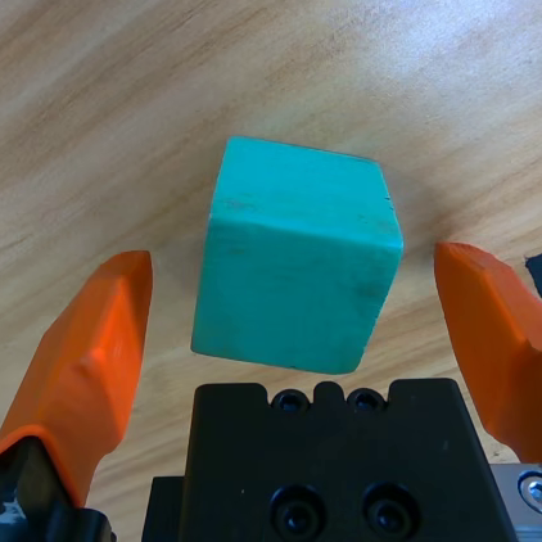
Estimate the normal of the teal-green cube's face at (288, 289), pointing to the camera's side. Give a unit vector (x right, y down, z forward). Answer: (-0.04, 0.60, -0.80)
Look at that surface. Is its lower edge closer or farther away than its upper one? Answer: farther away
